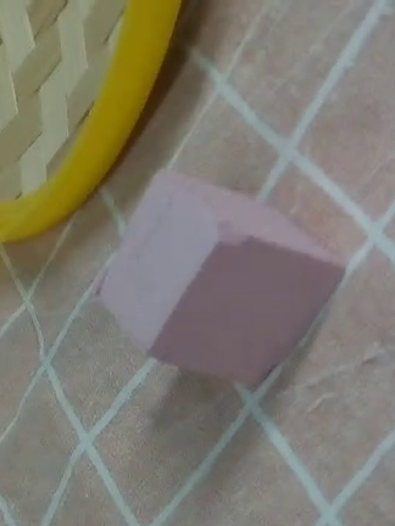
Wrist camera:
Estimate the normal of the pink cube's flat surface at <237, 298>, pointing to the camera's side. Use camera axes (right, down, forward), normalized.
[0.38, 0.49, -0.78]
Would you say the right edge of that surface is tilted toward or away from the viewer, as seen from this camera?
away from the viewer
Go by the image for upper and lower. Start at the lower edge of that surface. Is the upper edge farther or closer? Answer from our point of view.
closer
